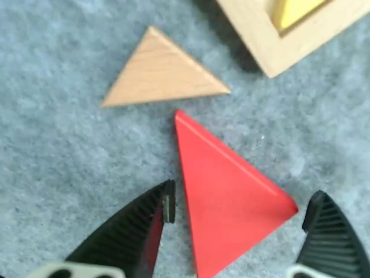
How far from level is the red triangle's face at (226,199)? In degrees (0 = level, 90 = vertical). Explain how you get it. Normal (right, down, forward): (-0.07, 0.41, -0.91)
Up: (-0.06, 0.42, -0.90)
Result: 1°
